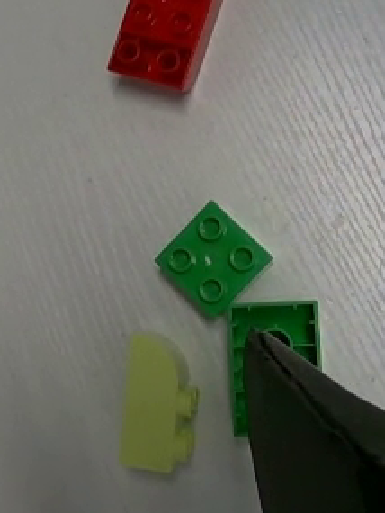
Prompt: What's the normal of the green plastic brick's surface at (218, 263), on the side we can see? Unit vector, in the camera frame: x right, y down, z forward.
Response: (-0.12, -0.09, -0.99)

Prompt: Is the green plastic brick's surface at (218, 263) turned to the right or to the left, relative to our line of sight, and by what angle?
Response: To the left by 5°.

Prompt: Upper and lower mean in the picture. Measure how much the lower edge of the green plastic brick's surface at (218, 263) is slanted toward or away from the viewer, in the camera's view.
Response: Toward the viewer by 5°.

